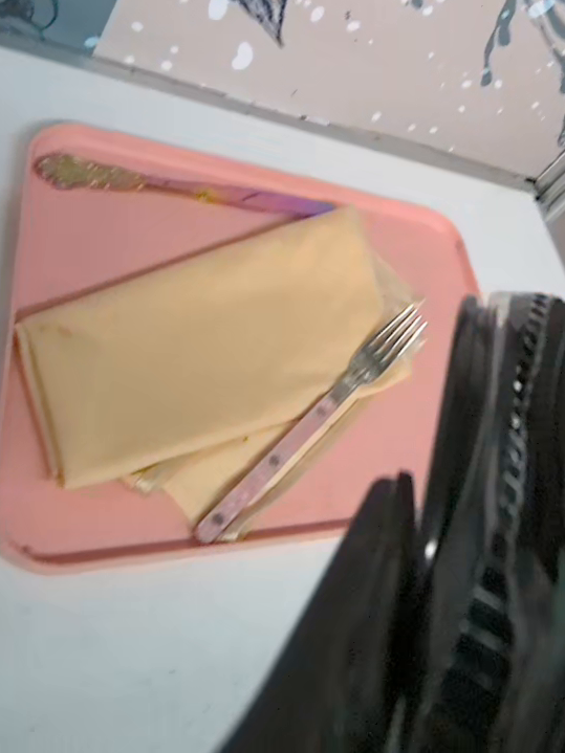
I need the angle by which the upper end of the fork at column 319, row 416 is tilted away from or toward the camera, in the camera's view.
42° away.
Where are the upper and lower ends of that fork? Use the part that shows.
column 420, row 309 and column 199, row 543
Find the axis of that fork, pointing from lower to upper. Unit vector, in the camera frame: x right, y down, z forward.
x=0.59, y=-0.49, z=0.64
